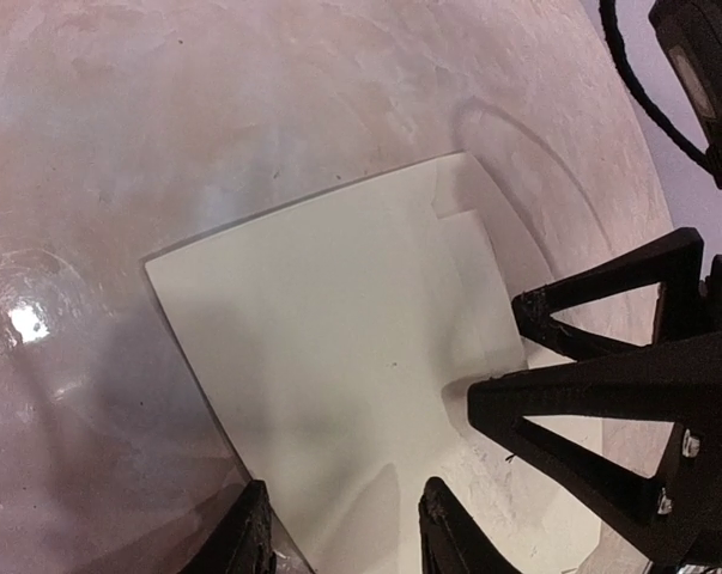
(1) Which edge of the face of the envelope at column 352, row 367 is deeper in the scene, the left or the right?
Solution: the right edge
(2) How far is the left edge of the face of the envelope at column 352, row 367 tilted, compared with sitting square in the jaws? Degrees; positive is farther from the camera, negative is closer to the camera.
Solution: -32
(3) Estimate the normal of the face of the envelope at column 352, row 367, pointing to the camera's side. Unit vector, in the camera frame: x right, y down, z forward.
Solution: [0.56, -0.16, -0.81]
